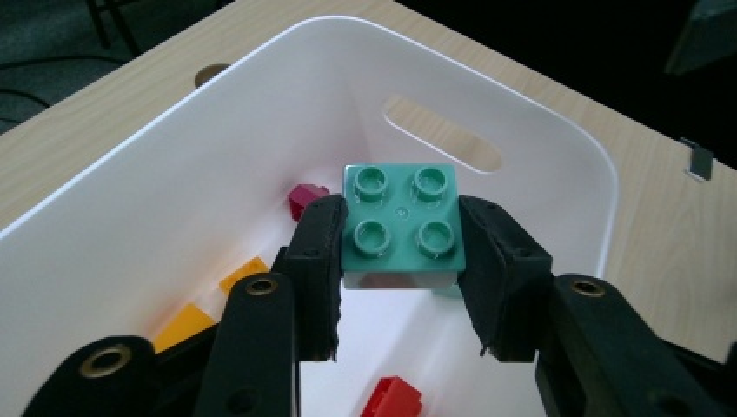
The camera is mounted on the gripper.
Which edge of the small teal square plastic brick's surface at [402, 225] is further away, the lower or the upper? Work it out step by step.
Normal (right, down, forward): [-0.08, -0.41, -0.91]
Result: upper

